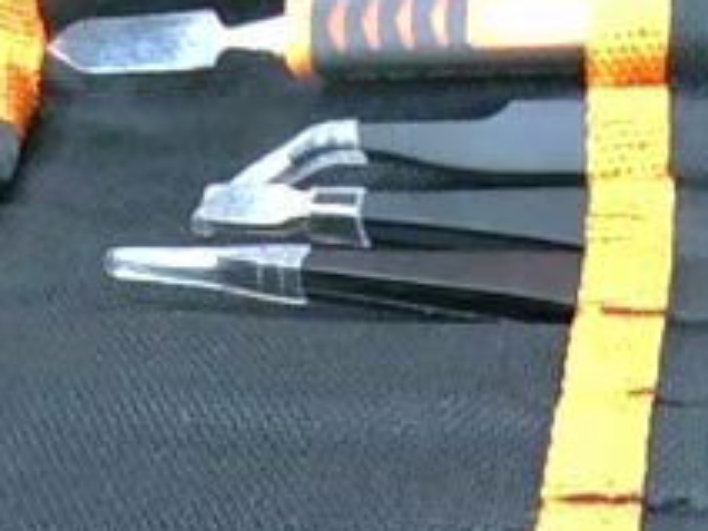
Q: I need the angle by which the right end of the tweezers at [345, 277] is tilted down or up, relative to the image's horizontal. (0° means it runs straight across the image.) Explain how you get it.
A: Ends: right [577, 292]; left [108, 263]
Result: Down by 4 deg
